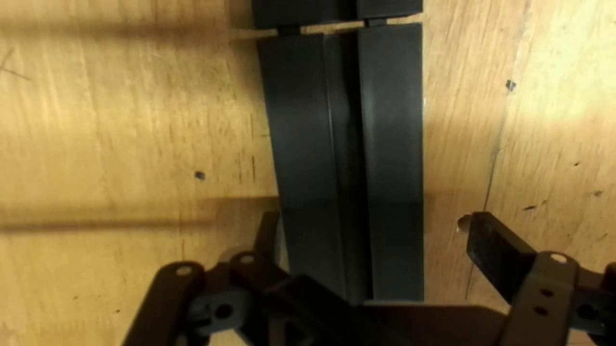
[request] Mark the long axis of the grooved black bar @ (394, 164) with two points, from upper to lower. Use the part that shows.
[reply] (389, 25) and (400, 300)
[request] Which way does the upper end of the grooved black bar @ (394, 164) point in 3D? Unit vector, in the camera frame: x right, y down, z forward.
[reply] x=-0.12, y=-0.94, z=-0.33
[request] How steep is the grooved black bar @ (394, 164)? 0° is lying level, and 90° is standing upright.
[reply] 1 degree
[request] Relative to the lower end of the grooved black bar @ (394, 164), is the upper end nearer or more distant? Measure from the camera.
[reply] nearer
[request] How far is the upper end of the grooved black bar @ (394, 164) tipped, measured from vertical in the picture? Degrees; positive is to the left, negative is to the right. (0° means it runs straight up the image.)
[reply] 2
